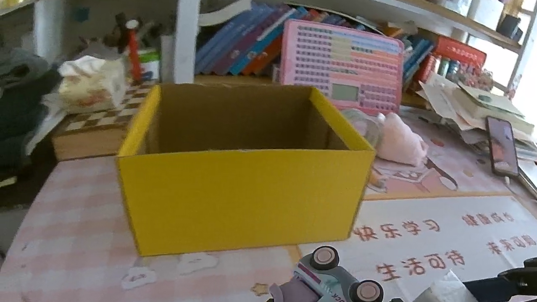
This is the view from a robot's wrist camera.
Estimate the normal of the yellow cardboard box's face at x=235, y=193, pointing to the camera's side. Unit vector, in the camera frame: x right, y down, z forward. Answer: (0.16, 0.48, -0.86)
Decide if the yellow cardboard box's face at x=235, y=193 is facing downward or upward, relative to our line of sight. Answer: down
